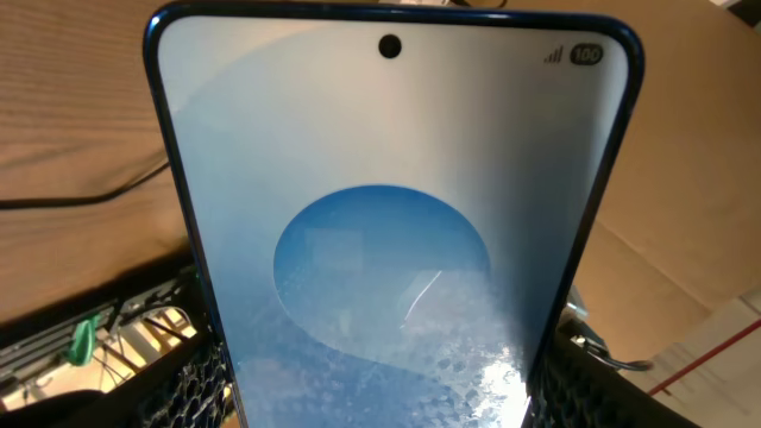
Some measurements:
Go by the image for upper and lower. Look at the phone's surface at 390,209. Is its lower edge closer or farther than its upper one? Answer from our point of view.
farther
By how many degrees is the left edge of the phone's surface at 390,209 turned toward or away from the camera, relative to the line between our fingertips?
away by 2 degrees
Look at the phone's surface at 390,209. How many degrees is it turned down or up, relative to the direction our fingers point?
0 degrees
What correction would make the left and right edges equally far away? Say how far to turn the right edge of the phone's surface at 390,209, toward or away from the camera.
turn it away from the camera by 1 degree
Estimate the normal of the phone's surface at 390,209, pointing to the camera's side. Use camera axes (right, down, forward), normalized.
[-0.04, 0.44, -0.90]
